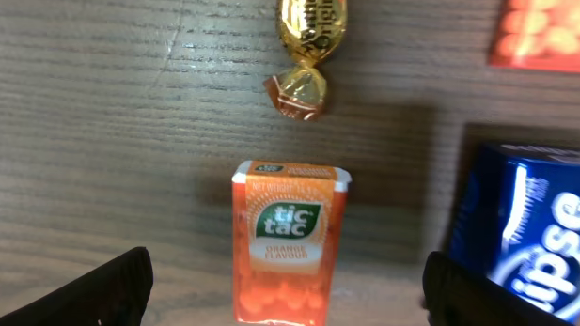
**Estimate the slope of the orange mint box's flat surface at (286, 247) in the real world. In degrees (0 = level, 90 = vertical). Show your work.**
Normal (right, down, forward): (-0.01, 0.33, -0.95)
Up: (-0.02, 0.32, -0.95)
Result: 0°

